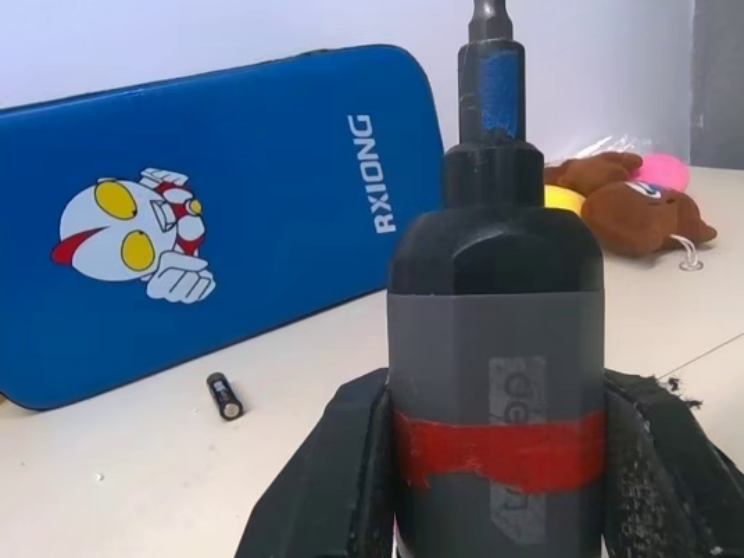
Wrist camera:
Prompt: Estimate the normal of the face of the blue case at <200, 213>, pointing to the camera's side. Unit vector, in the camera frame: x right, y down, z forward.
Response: (0.40, 0.23, -0.89)

